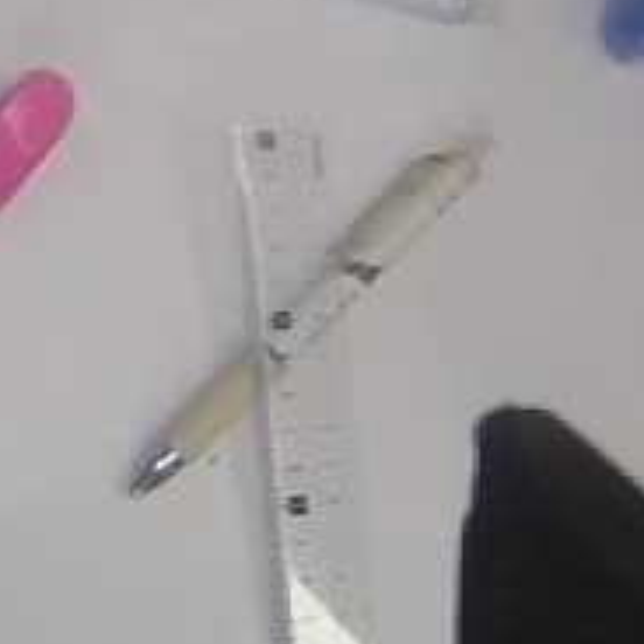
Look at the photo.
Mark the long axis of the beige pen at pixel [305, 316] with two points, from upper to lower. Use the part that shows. [478, 139] and [133, 493]
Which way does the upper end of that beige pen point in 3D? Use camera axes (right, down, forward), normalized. x=0.67, y=-0.69, z=0.29
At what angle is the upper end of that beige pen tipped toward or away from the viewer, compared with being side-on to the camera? 17 degrees away
